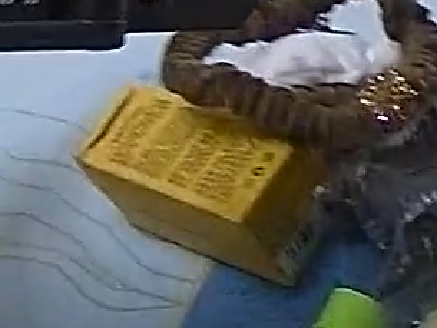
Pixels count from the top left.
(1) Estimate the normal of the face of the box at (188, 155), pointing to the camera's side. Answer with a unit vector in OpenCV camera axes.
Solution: (-0.48, -0.59, -0.65)
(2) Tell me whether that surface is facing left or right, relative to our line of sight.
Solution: left
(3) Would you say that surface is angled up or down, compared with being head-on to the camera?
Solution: up
